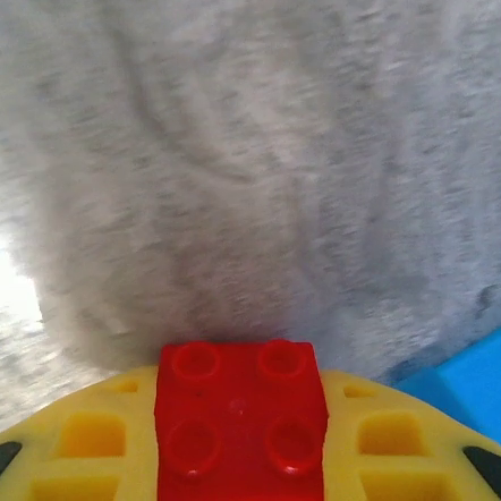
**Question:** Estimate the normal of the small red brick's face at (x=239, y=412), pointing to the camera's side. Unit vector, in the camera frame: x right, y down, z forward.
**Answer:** [-0.02, -0.79, -0.62]

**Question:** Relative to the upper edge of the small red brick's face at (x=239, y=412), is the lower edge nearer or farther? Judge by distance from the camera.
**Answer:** Nearer

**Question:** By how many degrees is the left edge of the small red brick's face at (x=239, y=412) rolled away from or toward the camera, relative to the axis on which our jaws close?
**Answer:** 2° away from the camera

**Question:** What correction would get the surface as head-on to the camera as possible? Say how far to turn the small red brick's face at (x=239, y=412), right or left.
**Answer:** Turn it 2° right

